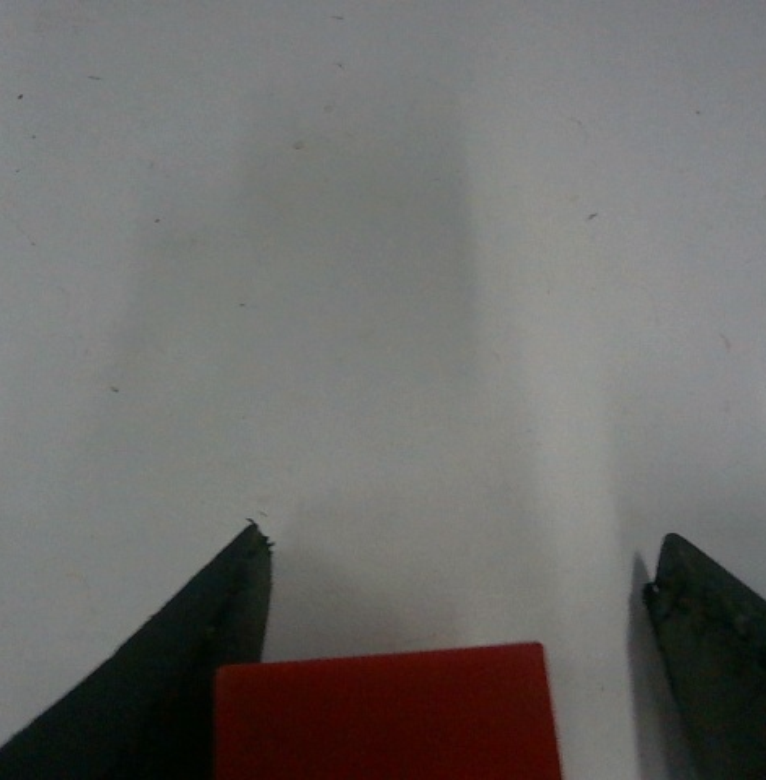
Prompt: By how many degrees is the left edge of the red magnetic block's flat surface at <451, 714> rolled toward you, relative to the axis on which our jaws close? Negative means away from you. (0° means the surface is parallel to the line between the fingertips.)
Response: 0

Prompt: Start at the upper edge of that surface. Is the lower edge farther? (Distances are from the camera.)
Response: No

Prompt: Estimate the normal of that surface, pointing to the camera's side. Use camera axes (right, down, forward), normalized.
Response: (-0.03, -0.64, -0.77)

